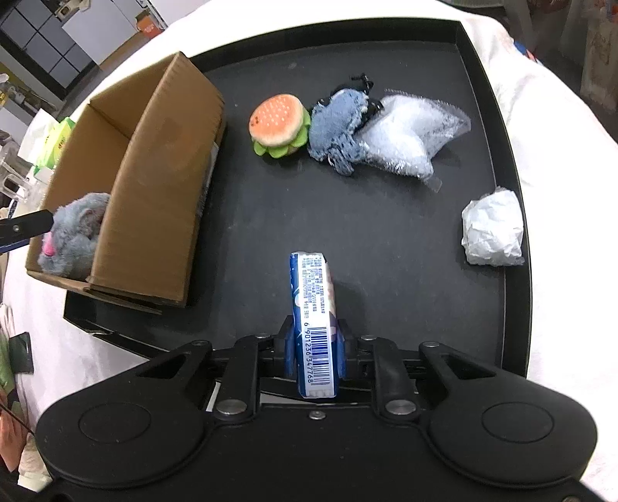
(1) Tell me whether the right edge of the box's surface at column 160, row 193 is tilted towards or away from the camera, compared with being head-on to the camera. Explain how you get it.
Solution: Normal (right, down, forward): x=0.93, y=-0.02, z=-0.38
Result: away
